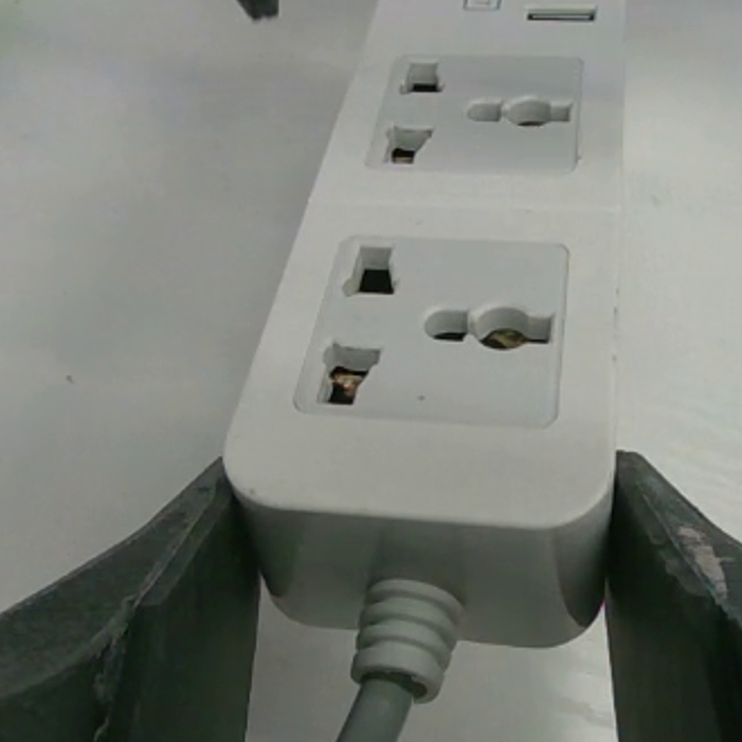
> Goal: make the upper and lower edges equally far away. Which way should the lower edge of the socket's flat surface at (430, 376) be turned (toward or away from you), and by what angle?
turn it 39° away from me
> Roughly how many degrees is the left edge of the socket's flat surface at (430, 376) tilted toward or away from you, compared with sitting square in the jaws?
4° away
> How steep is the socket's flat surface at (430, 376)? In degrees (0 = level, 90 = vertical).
10°
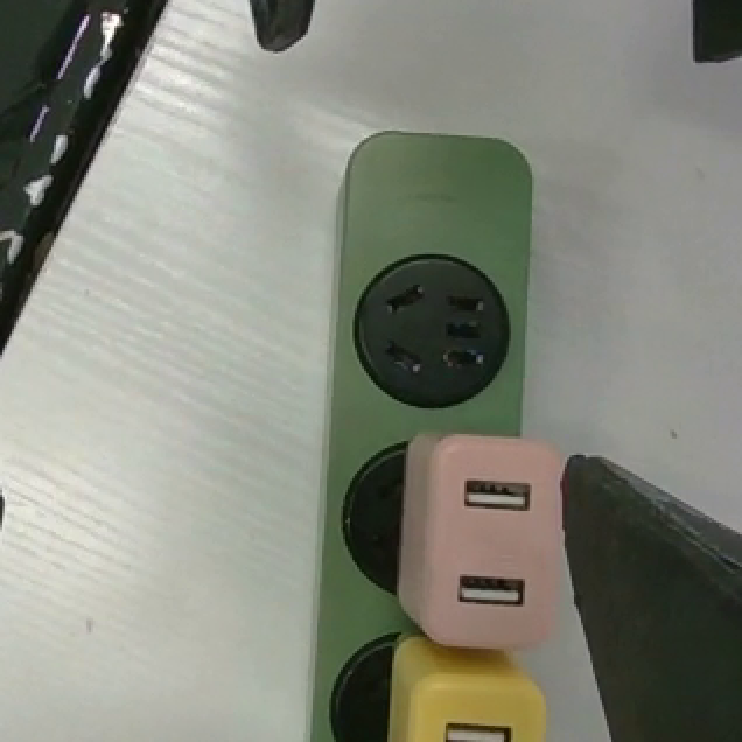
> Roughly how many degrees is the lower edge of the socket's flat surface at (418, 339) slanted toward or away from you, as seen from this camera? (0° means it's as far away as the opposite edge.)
6° toward
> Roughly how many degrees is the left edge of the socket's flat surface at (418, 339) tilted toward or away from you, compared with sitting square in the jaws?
0°
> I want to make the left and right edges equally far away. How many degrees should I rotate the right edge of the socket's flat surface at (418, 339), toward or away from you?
turn it 8° toward me
